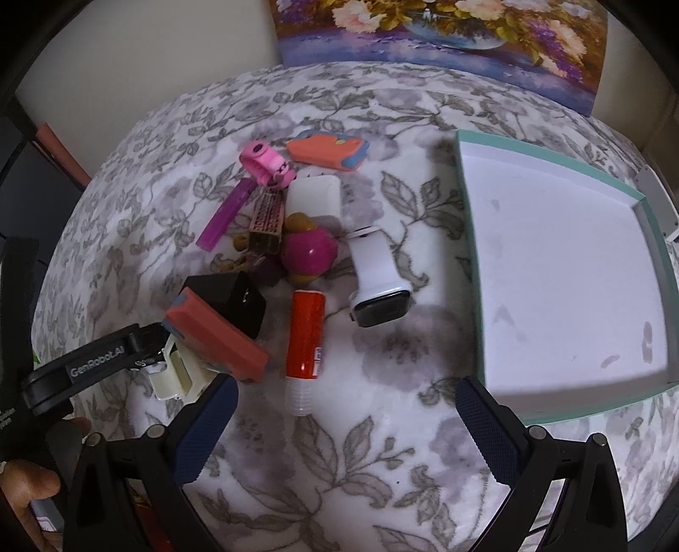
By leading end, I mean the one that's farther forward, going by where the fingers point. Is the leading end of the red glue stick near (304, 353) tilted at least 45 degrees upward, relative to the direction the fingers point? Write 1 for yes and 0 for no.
1
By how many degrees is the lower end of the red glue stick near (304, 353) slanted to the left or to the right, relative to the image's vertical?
5 degrees left
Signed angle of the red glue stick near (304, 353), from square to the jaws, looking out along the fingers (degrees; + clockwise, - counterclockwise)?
5
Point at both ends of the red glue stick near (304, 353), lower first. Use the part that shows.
(299, 416) and (310, 290)
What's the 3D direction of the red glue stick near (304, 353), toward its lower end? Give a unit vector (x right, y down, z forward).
x=-0.09, y=0.97, z=-0.22
